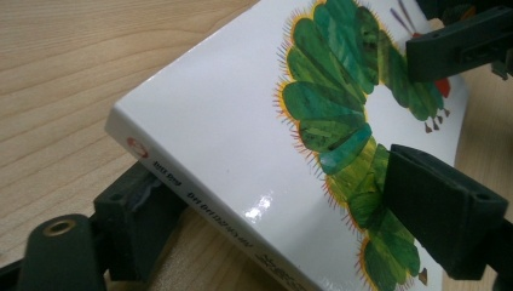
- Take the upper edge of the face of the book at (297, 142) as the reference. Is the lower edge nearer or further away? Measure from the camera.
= nearer
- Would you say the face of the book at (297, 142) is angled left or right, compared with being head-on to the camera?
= right
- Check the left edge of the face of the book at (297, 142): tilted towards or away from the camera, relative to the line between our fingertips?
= towards
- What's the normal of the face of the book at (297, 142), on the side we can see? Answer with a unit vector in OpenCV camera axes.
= (0.49, -0.27, -0.83)
